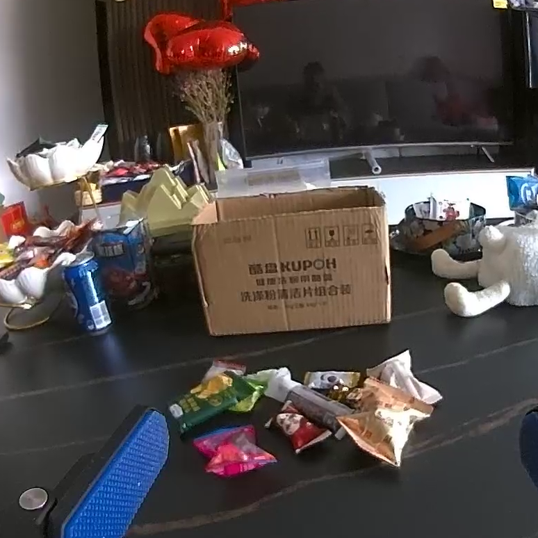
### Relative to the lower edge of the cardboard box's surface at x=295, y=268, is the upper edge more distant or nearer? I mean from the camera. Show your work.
Normal (right, down, forward): x=-0.11, y=0.39, z=-0.91
Result: Nearer.

